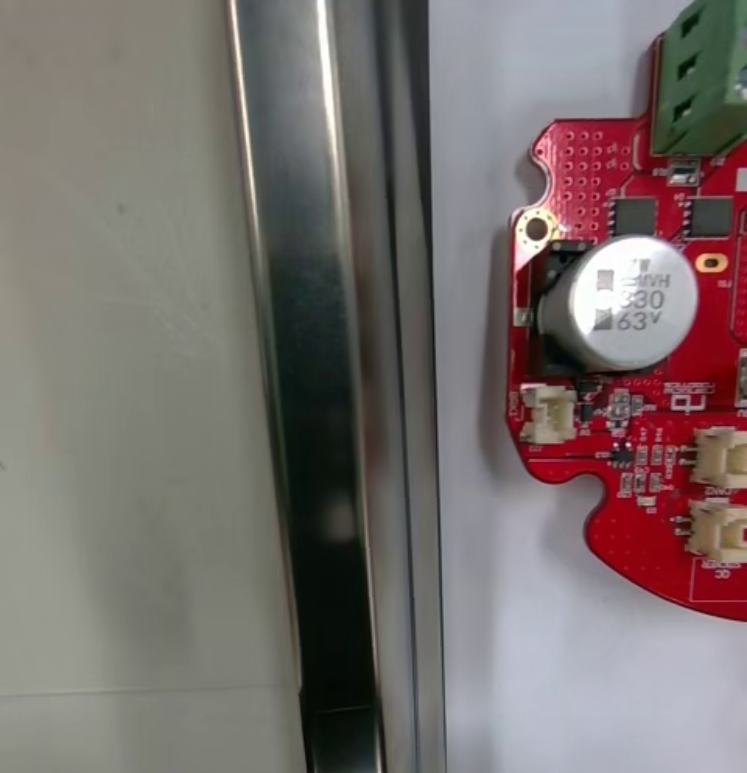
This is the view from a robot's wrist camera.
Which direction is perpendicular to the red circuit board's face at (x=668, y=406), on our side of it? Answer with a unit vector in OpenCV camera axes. x=0.00, y=-0.02, z=-1.00
